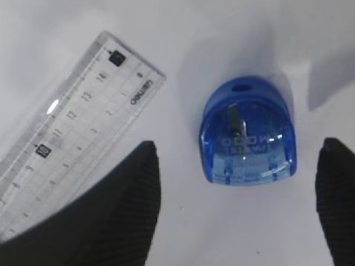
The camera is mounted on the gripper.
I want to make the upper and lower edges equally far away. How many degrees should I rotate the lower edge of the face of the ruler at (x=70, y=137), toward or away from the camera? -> turn it toward the camera by 30 degrees
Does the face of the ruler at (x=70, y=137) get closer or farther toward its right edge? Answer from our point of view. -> closer
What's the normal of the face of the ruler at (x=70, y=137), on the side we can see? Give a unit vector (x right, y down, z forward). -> [-0.16, 0.47, -0.87]
